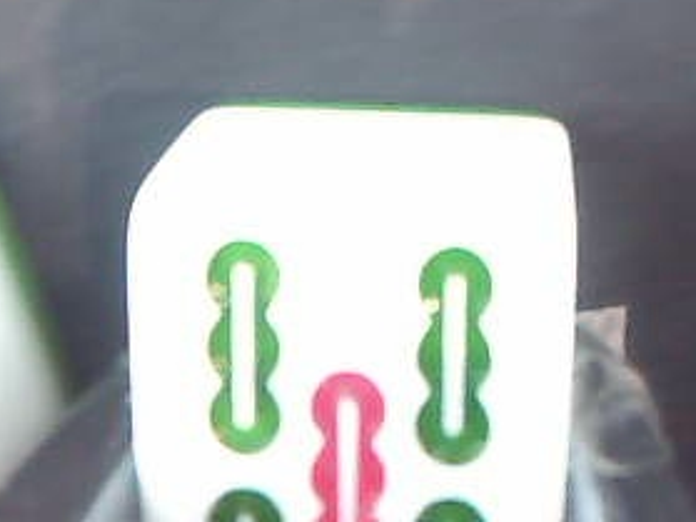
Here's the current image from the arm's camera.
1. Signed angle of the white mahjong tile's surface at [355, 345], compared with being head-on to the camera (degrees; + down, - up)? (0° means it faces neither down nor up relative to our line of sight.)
27
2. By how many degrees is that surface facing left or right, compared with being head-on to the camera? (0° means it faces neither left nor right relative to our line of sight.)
Left by 4 degrees.
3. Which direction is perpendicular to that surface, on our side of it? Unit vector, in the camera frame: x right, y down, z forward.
(-0.07, 0.39, -0.92)
